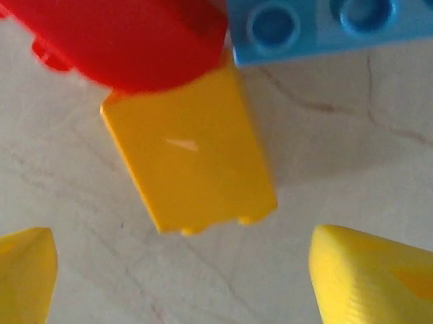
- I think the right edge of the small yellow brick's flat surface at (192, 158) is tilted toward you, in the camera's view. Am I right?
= yes
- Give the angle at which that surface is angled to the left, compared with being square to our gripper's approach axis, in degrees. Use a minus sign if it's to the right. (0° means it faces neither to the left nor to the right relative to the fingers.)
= 9
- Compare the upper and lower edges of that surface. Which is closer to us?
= upper
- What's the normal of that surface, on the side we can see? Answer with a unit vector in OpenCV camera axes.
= x=-0.07, y=0.53, z=-0.84
